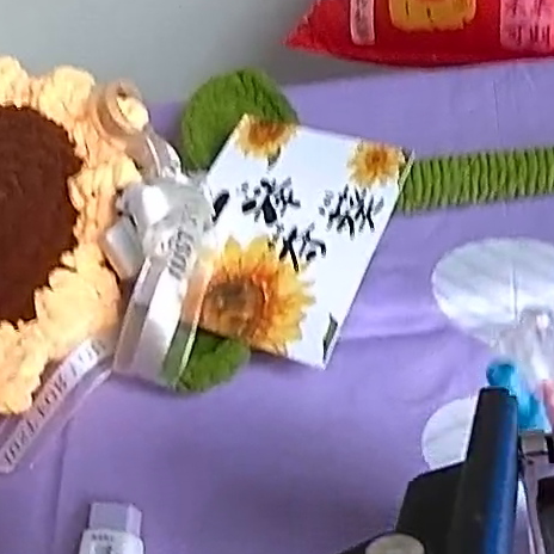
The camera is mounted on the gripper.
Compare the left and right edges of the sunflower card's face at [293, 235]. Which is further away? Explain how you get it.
Normal (right, down, forward): x=-0.21, y=-0.51, z=-0.83
Result: the left edge
